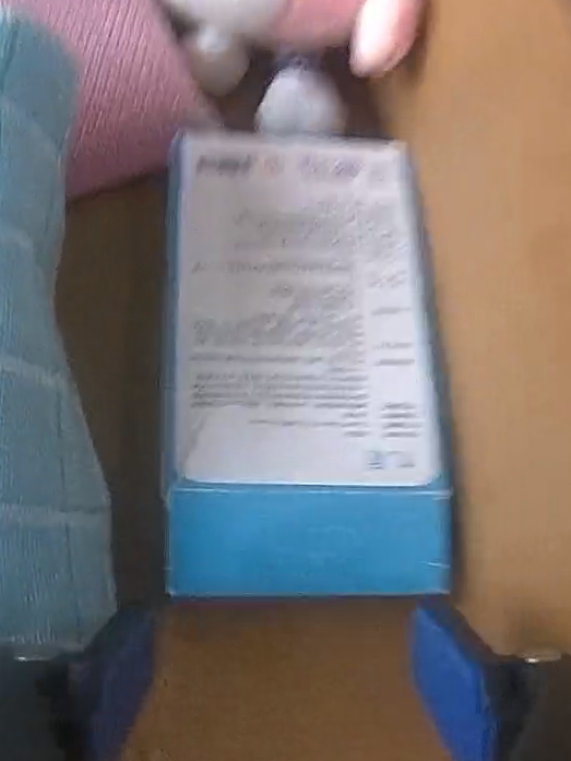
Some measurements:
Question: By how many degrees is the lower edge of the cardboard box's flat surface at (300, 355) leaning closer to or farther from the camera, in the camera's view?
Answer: 23° closer

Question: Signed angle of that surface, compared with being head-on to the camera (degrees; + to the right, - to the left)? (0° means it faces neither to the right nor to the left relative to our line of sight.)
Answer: 11

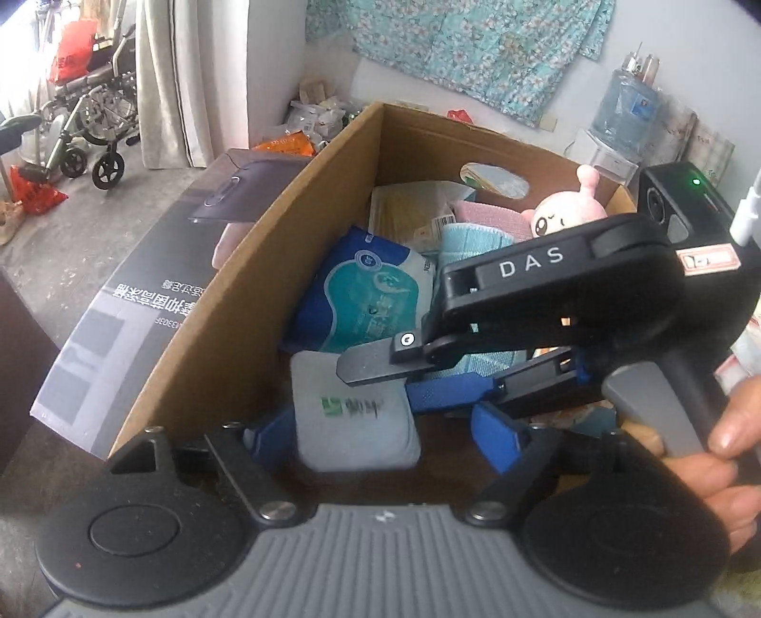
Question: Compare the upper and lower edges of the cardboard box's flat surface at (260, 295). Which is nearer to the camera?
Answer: Upper

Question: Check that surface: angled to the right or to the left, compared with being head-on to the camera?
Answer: Right

